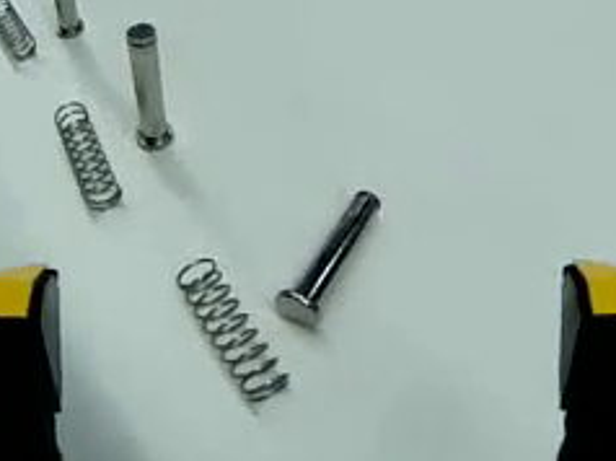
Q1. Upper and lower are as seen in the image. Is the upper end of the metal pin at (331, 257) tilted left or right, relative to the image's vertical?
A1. Right

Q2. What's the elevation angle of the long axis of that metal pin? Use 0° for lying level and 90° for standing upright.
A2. 1°

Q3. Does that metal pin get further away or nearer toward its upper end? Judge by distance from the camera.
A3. Further away

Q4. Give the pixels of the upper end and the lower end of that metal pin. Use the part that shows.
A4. (370, 192) and (290, 321)

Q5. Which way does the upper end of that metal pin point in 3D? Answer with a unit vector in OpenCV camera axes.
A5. (0.47, -0.71, 0.53)

